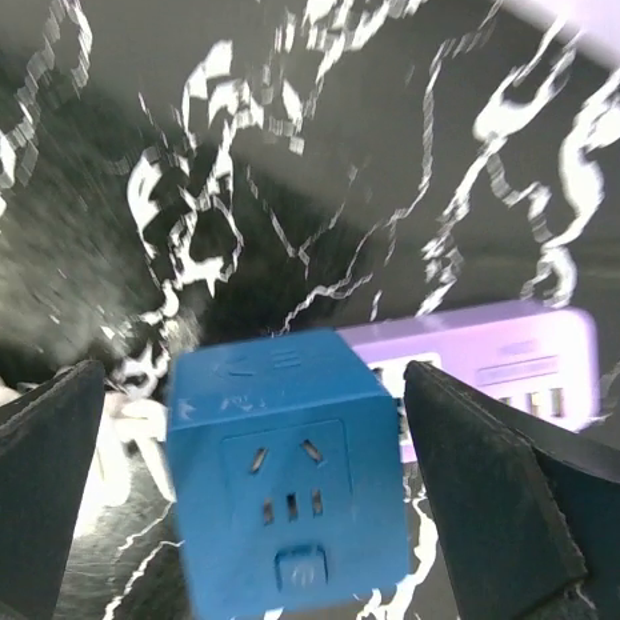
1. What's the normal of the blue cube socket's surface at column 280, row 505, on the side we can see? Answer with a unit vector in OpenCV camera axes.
[0.16, 0.15, -0.97]
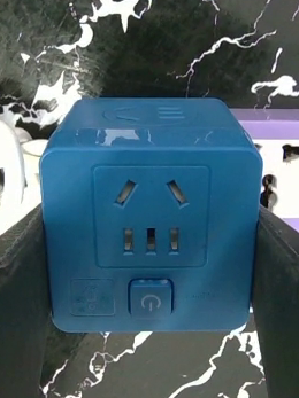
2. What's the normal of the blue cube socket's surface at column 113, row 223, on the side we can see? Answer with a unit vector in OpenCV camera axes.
[-0.01, 0.39, -0.92]
